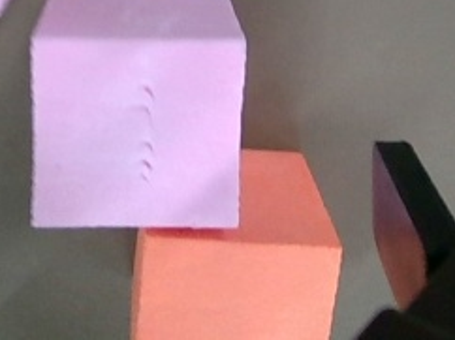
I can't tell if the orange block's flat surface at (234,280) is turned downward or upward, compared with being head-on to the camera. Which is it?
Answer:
down
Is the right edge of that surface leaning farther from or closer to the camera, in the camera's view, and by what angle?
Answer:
7° farther
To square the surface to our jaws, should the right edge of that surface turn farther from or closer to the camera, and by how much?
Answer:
turn it 3° closer to the camera
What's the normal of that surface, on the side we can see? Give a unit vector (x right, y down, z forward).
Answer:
[0.09, 0.45, -0.89]
